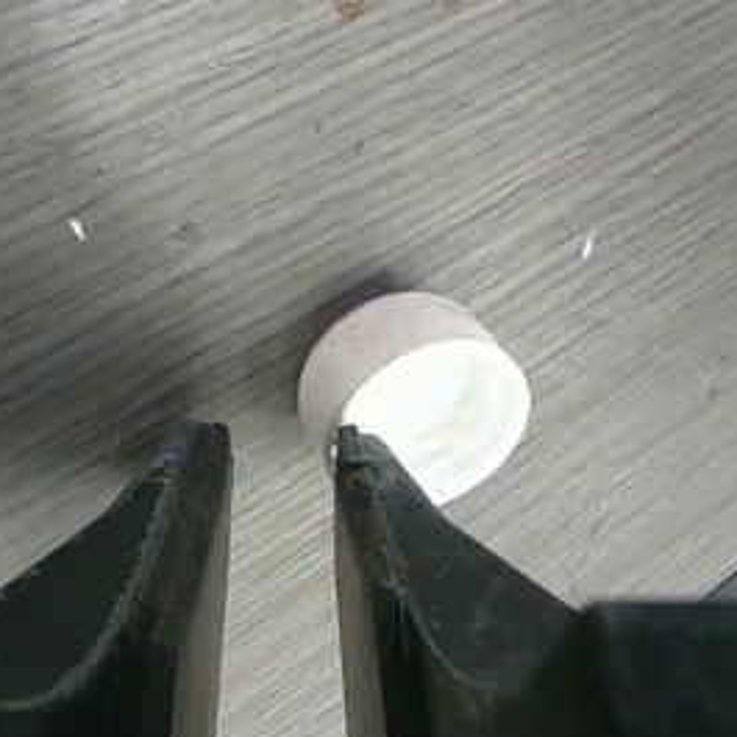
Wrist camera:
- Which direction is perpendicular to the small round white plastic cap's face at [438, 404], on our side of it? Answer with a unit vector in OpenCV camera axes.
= (0.44, 0.50, -0.75)
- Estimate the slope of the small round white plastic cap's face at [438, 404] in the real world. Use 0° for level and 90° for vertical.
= 11 degrees
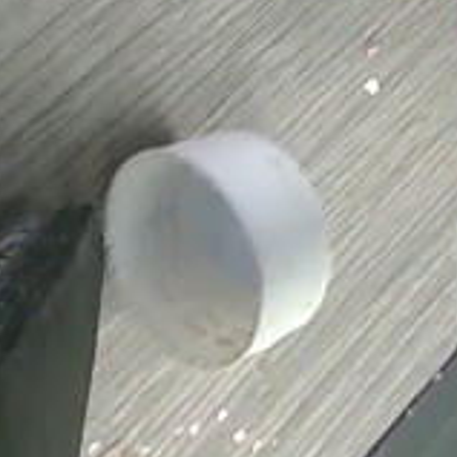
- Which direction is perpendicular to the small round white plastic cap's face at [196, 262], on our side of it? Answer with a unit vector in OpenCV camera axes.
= (-0.66, 0.34, -0.67)
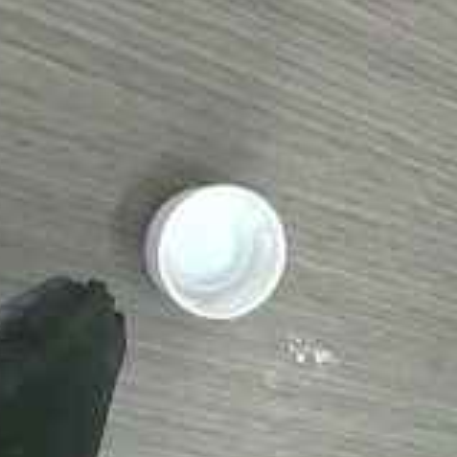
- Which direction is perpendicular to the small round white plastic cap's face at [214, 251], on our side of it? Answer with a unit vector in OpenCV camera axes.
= (0.35, 0.08, -0.93)
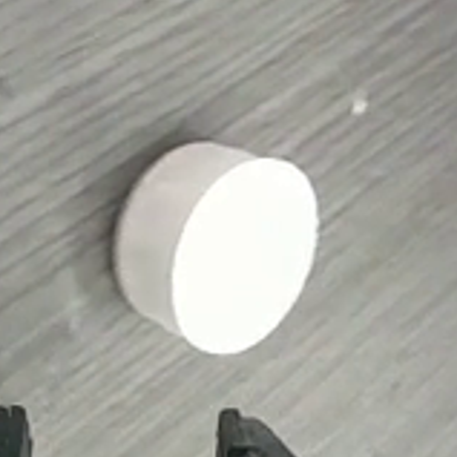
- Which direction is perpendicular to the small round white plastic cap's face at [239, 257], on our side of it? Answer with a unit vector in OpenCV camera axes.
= (0.69, 0.33, -0.65)
